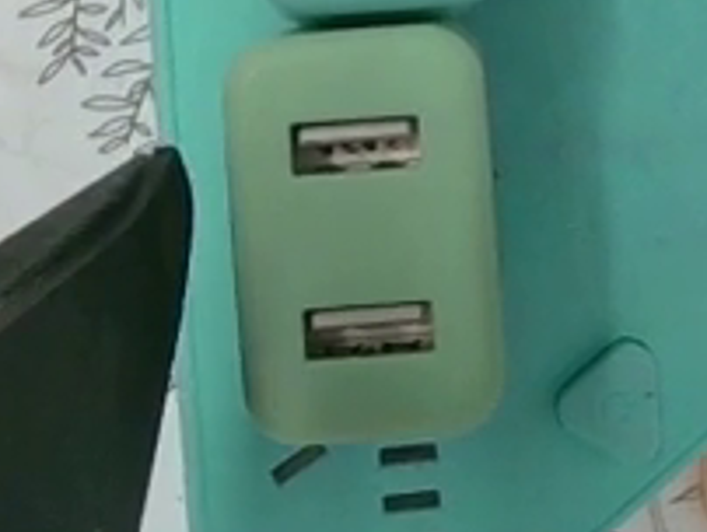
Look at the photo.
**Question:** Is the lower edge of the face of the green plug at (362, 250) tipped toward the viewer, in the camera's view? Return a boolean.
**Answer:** False

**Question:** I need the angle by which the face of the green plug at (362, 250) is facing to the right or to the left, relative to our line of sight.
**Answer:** 0°

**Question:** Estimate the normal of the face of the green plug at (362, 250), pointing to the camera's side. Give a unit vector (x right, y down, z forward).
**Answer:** x=-0.01, y=0.18, z=-0.98

